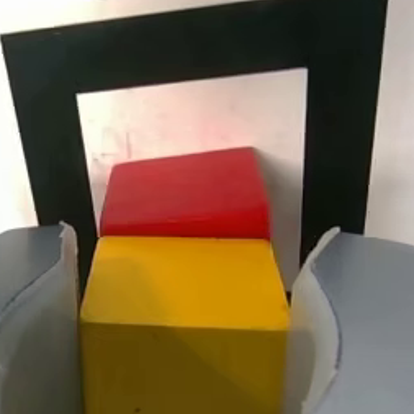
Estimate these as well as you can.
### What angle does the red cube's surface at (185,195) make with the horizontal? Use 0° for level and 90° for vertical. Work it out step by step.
Normal (right, down, forward): [-0.06, -0.92, -0.40]
Up: [0.05, 0.45, -0.89]
Result: 87 deg.

